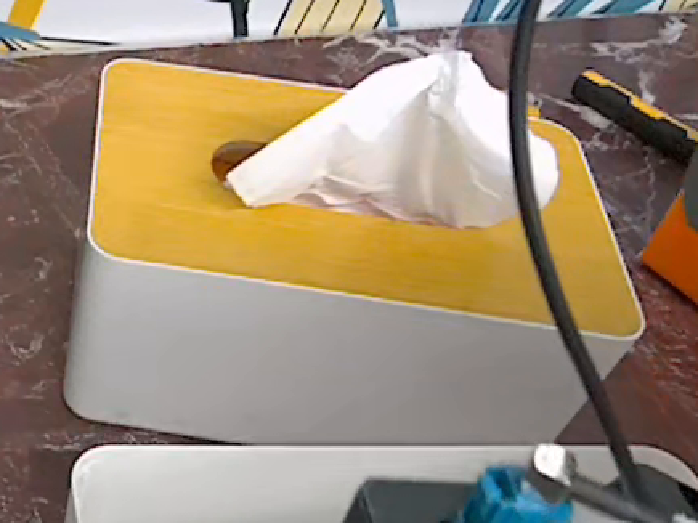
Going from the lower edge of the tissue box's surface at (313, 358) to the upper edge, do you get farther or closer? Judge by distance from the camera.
closer
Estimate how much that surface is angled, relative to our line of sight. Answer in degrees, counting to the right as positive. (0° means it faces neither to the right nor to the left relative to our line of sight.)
7
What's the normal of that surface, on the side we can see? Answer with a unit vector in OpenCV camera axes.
[0.11, 0.70, -0.71]
